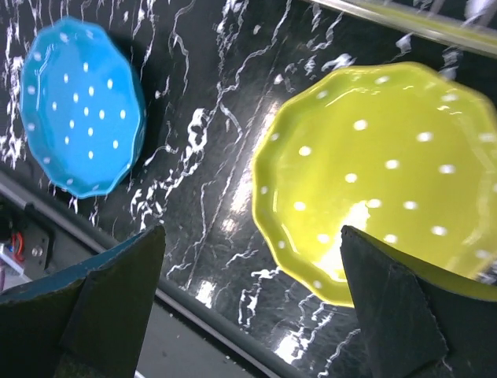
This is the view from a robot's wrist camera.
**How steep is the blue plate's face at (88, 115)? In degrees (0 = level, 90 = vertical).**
1 degree

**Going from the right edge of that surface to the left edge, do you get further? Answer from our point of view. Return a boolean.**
true

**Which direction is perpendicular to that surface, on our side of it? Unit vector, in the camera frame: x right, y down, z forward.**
[-0.42, 0.19, -0.89]

